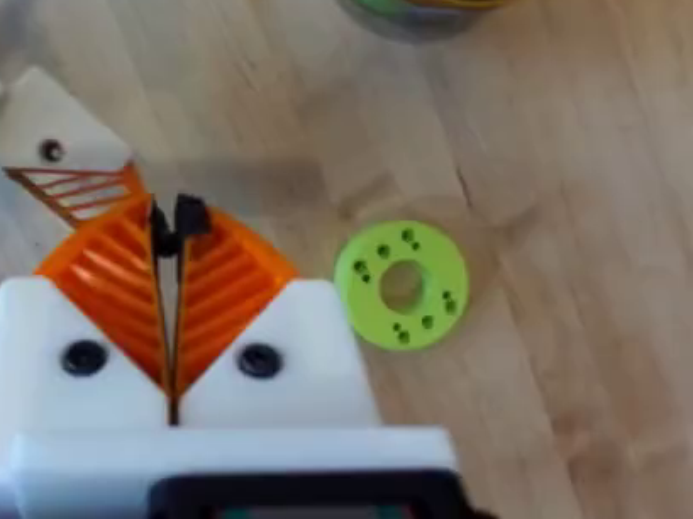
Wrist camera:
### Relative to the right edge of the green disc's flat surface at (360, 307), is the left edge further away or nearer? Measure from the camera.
Nearer

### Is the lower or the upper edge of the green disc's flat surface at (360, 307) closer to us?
Upper

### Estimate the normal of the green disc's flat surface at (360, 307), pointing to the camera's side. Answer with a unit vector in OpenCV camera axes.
x=0.34, y=0.07, z=-0.94

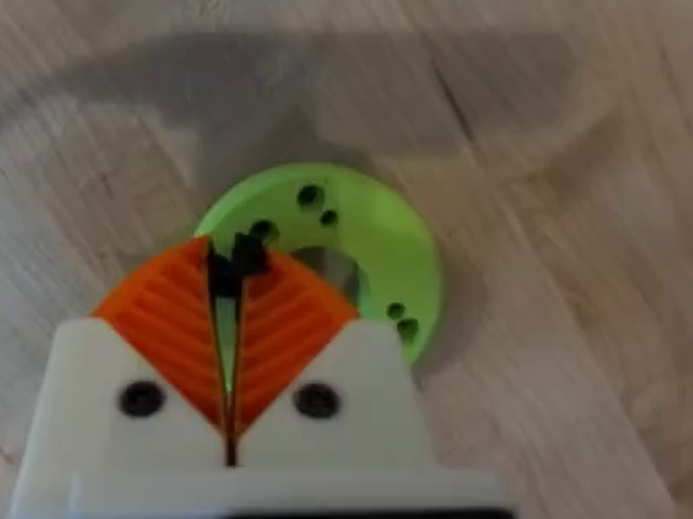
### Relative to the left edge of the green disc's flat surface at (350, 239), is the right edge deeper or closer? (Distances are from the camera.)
Deeper

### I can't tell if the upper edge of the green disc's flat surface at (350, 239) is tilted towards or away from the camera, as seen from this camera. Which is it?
Towards

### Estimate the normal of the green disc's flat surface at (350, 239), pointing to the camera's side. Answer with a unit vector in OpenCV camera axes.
x=0.22, y=0.24, z=-0.94

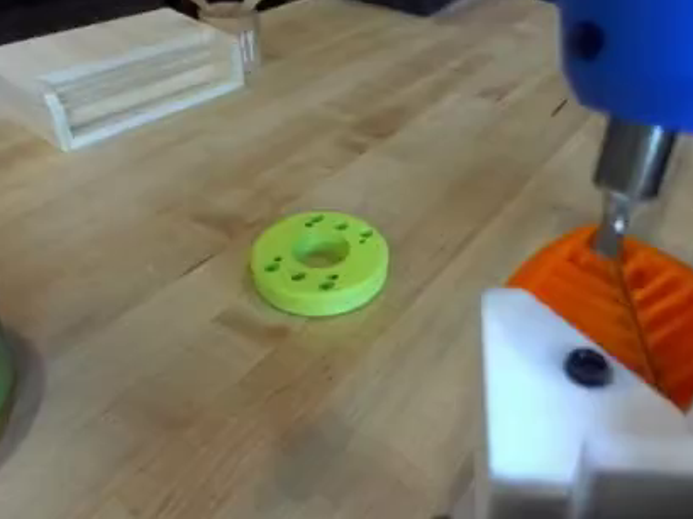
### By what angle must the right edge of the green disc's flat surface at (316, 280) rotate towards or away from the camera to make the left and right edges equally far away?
Turn it 7 deg away from the camera

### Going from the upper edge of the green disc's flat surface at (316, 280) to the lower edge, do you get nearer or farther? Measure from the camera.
Nearer

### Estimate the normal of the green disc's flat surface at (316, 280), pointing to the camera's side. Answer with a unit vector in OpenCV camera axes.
x=-0.05, y=-0.74, z=-0.67

